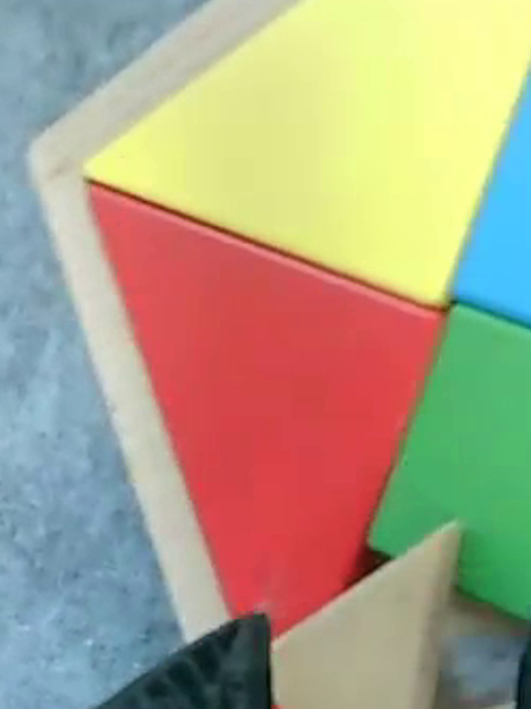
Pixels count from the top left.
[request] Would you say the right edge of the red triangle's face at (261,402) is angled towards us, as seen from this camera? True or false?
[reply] true
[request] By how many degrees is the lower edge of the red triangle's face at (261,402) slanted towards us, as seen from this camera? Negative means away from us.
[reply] 1
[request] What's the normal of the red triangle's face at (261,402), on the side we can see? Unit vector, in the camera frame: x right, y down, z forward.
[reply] (-0.56, -0.06, -0.83)
